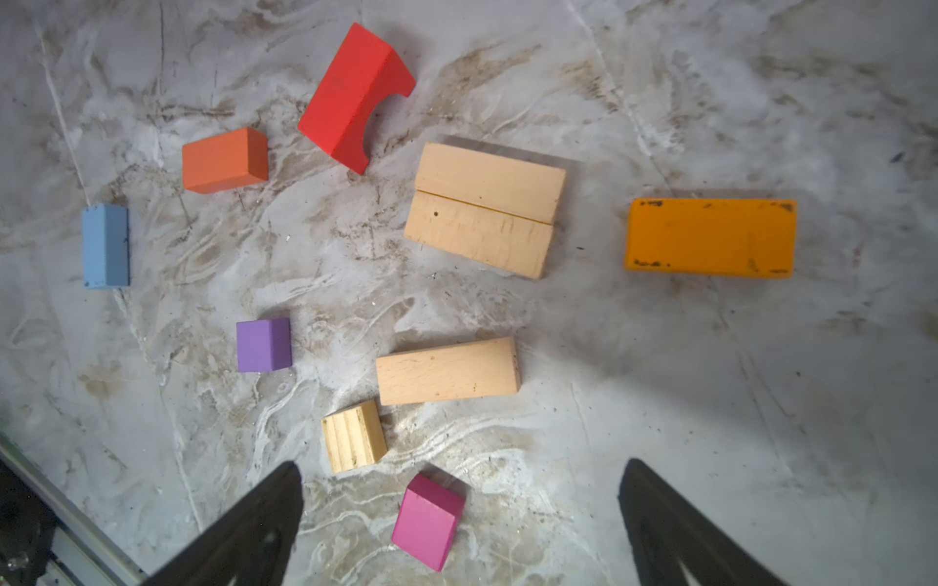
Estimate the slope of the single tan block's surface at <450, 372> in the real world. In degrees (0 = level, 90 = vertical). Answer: 1°.
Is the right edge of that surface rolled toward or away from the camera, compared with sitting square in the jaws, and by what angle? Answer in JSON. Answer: {"direction": "toward", "degrees": 18}
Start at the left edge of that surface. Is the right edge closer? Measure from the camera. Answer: Yes.
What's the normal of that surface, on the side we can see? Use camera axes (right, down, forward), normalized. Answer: x=-0.28, y=-0.01, z=-0.96
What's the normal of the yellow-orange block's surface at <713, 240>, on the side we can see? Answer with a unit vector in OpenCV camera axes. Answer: x=-0.27, y=-0.01, z=-0.96
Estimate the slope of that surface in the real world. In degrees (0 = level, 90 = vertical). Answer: 0°.
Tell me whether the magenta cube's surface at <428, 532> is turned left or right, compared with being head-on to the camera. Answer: Left.
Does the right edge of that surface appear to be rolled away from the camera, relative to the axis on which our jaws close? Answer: No.
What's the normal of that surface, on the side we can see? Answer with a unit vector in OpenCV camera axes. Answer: x=-0.28, y=-0.03, z=-0.96
